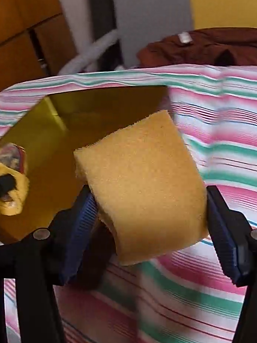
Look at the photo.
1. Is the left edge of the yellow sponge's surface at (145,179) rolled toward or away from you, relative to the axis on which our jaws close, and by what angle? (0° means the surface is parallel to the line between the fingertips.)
3 degrees toward
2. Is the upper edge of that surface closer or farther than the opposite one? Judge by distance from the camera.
Farther
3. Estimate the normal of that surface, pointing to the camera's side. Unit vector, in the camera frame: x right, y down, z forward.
x=-0.02, y=-0.23, z=-0.97
